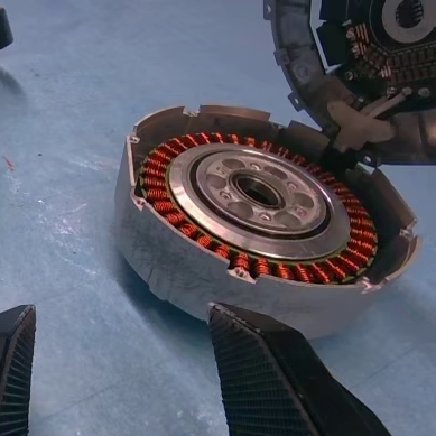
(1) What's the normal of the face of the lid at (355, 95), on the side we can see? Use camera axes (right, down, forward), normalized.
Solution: x=-0.72, y=0.37, z=-0.59
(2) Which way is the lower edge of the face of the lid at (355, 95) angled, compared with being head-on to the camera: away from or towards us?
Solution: Away.
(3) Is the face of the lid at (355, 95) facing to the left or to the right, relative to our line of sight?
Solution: Left.
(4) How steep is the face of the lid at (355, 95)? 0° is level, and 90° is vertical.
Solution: 81 deg.
